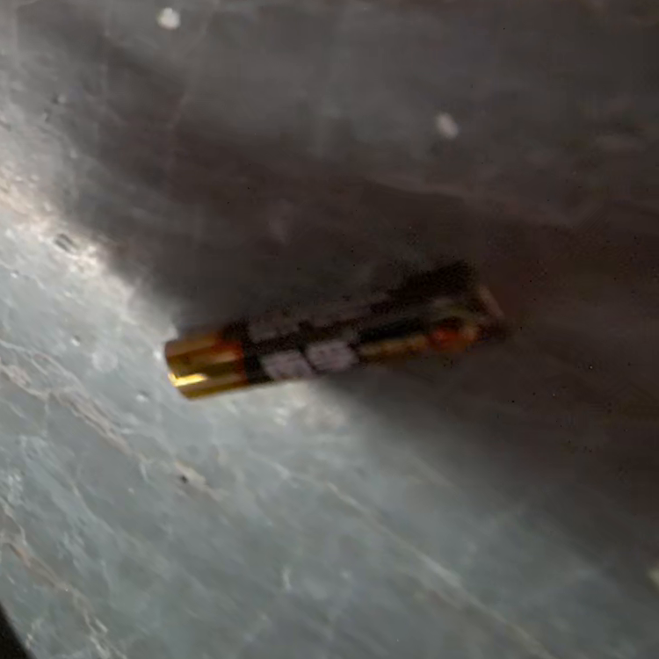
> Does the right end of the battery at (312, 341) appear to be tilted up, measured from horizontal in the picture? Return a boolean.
true
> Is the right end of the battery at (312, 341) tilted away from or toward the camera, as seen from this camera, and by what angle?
14° toward the camera
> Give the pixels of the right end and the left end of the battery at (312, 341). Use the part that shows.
(495, 302) and (169, 371)
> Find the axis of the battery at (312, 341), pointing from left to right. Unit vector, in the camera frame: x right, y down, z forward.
[0.92, -0.33, -0.21]
